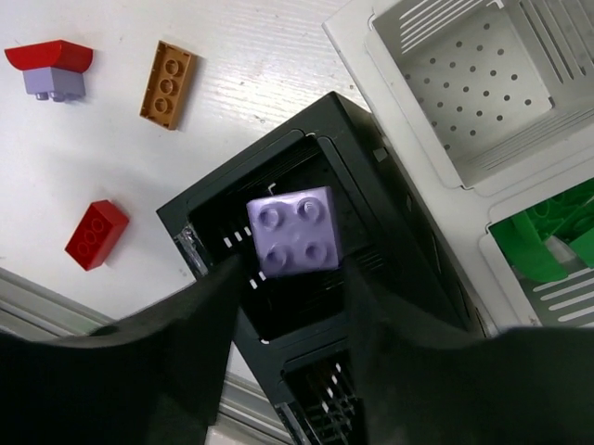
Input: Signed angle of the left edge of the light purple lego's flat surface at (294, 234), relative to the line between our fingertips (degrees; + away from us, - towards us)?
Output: -3
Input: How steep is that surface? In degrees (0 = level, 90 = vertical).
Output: 20 degrees
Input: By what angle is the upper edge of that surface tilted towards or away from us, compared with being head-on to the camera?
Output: towards by 6 degrees
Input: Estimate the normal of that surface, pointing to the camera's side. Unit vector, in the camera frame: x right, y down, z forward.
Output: x=0.02, y=0.08, z=-1.00
